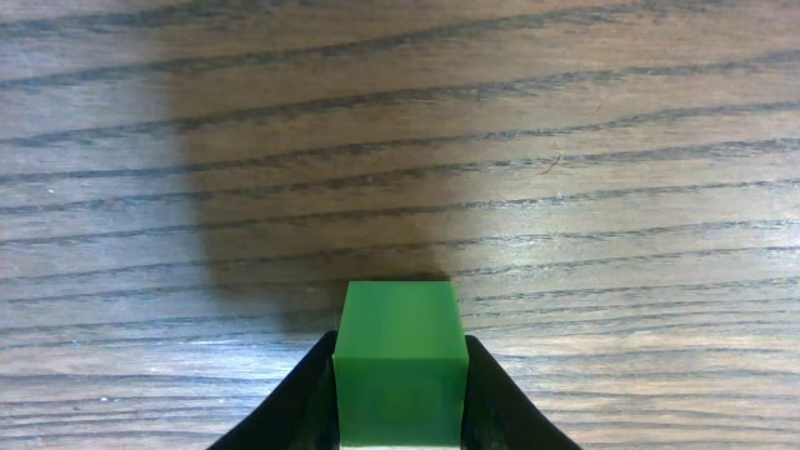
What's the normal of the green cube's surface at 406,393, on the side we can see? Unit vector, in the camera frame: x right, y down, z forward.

[0.04, 0.27, -0.96]

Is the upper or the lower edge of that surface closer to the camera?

upper

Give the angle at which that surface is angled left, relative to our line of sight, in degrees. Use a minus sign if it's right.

-4

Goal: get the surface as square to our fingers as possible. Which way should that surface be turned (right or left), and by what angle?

turn it left by 3 degrees

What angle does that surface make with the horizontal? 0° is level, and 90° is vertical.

9 degrees

